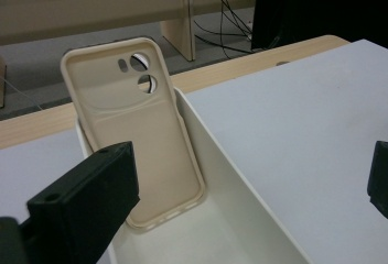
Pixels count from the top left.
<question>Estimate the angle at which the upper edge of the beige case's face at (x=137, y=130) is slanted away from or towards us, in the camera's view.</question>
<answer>Towards by 5 degrees</answer>
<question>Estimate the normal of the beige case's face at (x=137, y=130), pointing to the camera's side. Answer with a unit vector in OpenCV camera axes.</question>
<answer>[0.29, 0.09, -0.95]</answer>
